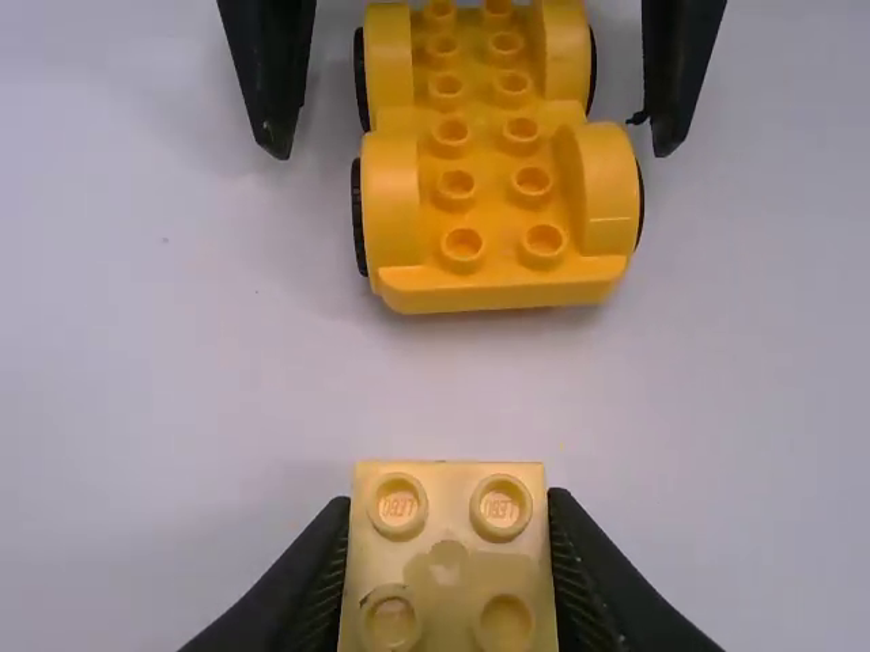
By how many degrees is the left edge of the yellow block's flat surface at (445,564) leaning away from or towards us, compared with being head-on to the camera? Away from us by 2 degrees
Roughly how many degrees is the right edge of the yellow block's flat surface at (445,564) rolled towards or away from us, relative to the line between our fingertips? Towards us by 1 degree
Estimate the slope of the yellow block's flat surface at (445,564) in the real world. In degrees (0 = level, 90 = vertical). 3 degrees
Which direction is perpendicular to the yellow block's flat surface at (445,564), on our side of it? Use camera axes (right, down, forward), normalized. (-0.04, -0.43, -0.90)
